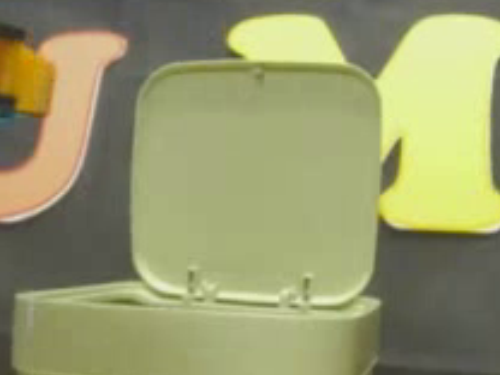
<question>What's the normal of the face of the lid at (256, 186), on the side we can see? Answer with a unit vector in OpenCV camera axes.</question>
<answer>x=-0.25, y=-0.05, z=-0.97</answer>
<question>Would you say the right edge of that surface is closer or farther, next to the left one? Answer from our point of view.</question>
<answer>closer</answer>
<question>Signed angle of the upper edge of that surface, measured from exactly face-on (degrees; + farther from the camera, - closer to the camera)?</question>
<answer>3</answer>
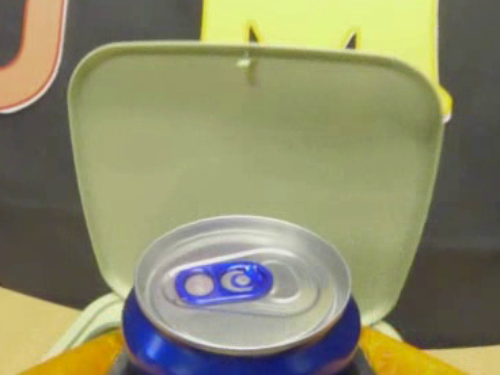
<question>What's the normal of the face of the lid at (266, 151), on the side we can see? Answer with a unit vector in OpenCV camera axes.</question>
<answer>x=-0.15, y=0.45, z=-0.88</answer>
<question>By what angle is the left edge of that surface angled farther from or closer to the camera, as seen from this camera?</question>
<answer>7 deg farther</answer>
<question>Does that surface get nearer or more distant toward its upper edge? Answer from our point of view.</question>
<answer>nearer</answer>
